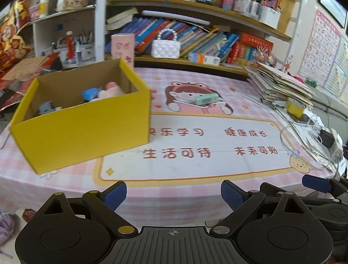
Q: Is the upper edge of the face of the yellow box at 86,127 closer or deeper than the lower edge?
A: closer
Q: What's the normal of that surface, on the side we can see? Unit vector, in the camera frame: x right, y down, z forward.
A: (0.47, 0.63, -0.62)
